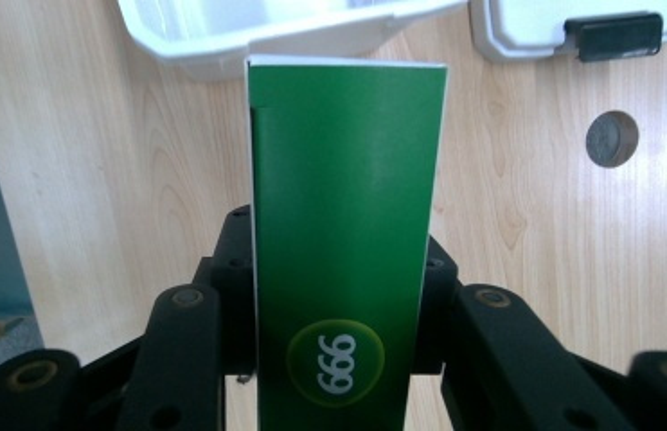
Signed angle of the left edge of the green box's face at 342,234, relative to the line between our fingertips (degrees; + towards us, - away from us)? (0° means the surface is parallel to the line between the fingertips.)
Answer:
-1
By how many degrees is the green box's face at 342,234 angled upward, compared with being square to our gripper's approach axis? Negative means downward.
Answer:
-1
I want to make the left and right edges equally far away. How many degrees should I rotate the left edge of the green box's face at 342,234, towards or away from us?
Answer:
turn it away from us by 8 degrees
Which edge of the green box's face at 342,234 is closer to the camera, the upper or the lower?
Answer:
upper
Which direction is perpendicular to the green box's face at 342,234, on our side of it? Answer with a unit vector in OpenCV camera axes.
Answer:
x=0.11, y=0.31, z=-0.95
